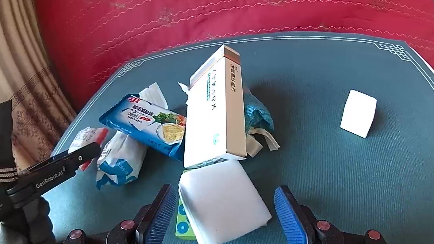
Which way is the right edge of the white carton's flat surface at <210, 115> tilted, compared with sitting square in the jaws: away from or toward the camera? toward
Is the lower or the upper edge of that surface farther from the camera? upper
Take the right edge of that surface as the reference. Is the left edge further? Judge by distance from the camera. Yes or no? yes
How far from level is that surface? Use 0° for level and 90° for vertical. 43 deg
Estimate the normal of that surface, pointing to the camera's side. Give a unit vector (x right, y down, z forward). (-0.82, -0.23, -0.53)
